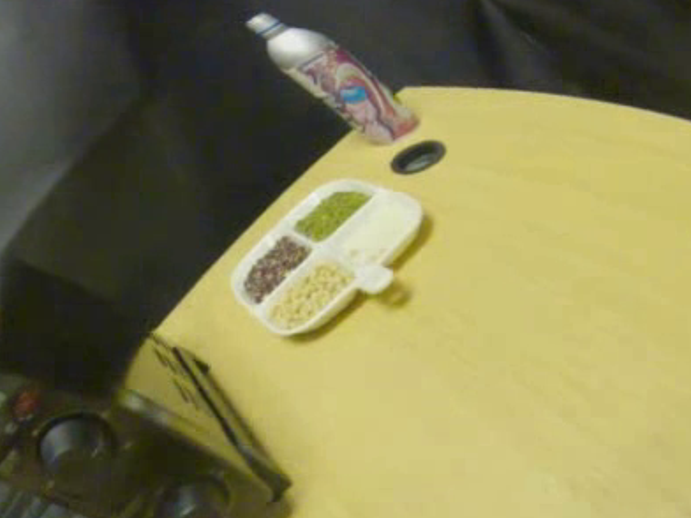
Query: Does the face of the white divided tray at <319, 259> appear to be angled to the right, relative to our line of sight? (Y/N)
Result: N
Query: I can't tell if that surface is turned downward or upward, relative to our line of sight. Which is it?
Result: Up.
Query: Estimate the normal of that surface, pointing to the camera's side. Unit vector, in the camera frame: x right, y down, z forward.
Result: (-0.58, -0.61, -0.54)
